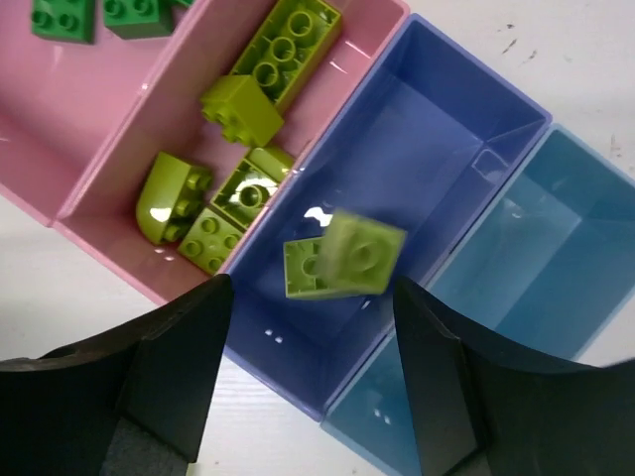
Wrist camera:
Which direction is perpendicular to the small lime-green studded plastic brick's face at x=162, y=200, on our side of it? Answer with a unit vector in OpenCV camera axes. (-0.06, 0.09, -0.99)
